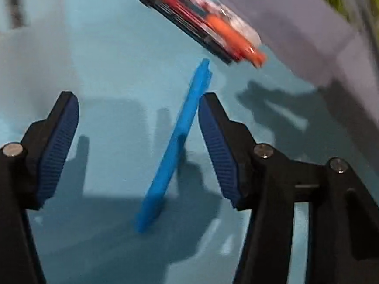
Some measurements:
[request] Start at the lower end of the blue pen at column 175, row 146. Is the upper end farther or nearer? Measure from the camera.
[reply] Farther.
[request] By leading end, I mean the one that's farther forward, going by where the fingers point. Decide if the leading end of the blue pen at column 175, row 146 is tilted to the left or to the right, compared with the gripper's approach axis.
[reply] Right.
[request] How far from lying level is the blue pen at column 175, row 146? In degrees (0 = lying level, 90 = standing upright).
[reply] 1 degree.
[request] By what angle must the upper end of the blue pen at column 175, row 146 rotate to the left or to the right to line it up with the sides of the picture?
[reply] Turn it left by 21 degrees.
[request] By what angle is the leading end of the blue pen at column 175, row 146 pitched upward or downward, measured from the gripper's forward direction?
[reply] Up by 29 degrees.
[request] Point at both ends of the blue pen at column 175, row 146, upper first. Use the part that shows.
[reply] column 205, row 58 and column 139, row 232
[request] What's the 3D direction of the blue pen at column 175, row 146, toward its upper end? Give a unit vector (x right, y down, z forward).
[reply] [0.28, -0.87, 0.41]
